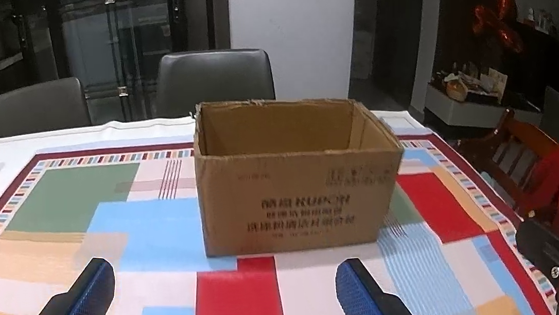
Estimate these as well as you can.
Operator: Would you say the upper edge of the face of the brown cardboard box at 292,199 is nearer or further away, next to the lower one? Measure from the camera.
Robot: nearer
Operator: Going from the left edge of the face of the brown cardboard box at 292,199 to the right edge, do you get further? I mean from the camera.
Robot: yes
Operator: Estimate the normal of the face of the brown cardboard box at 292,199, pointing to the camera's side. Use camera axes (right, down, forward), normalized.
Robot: (0.17, 0.53, -0.83)
